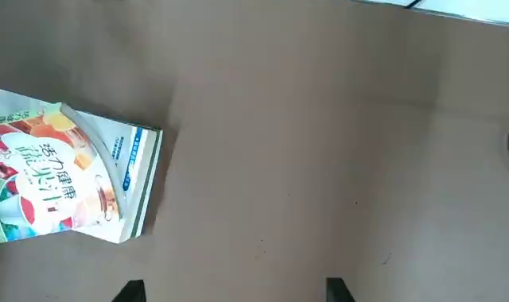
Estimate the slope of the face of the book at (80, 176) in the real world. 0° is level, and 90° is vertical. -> 17 degrees
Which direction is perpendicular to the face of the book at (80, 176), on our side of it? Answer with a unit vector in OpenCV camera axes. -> (0.24, 0.00, -0.97)
